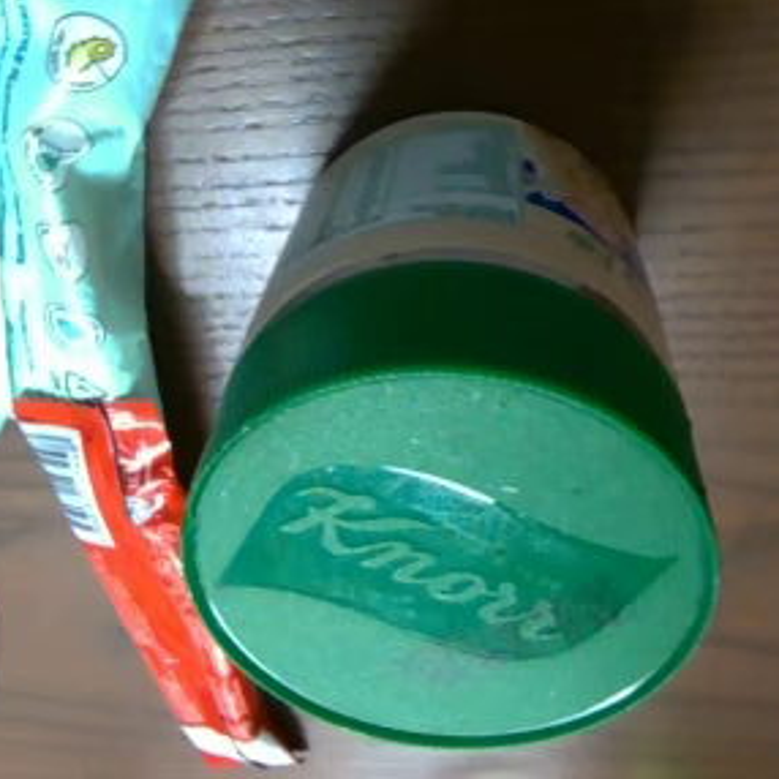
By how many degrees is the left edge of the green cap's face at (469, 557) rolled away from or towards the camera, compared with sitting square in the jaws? Away by 4 degrees.
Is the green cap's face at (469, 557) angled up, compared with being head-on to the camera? No.
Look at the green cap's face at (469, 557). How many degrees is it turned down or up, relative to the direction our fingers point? Down by 2 degrees.
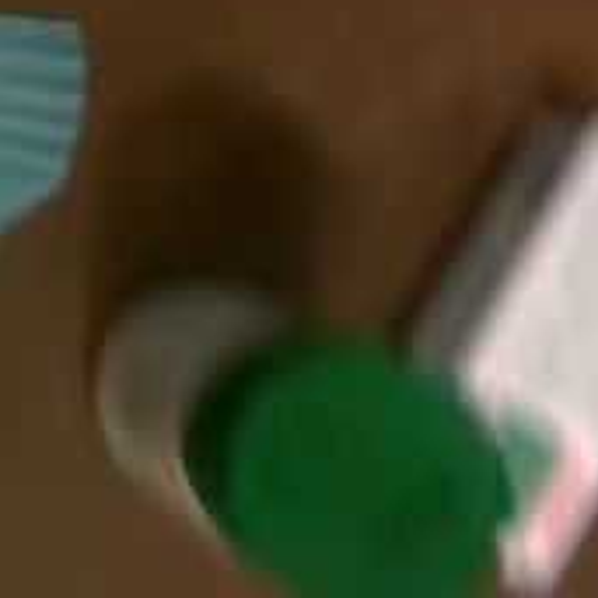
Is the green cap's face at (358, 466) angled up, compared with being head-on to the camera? No.
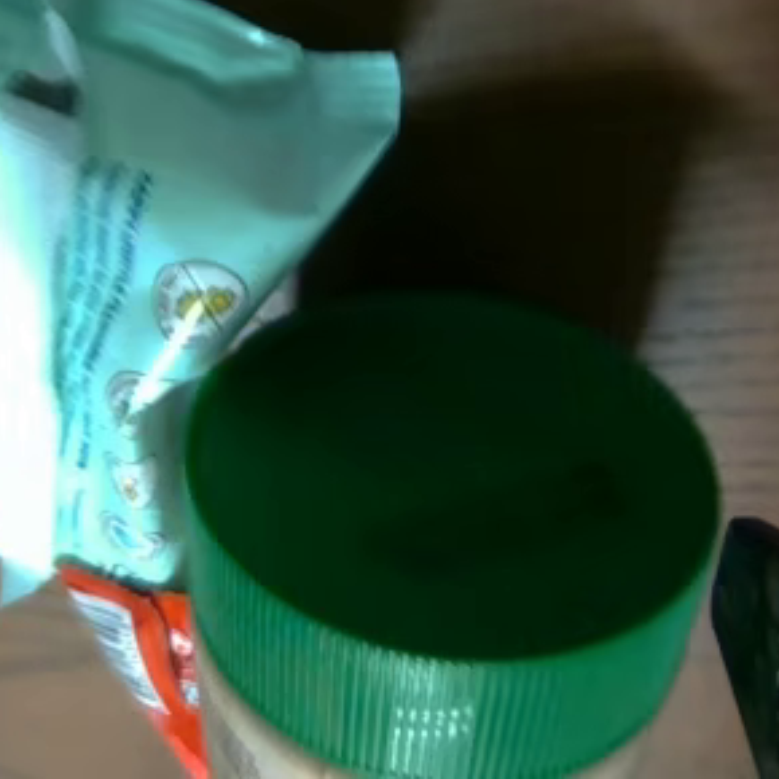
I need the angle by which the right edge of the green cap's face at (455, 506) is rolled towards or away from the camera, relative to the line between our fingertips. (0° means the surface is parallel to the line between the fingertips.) Towards by 1 degree.
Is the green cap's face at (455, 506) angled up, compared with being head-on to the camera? Yes.
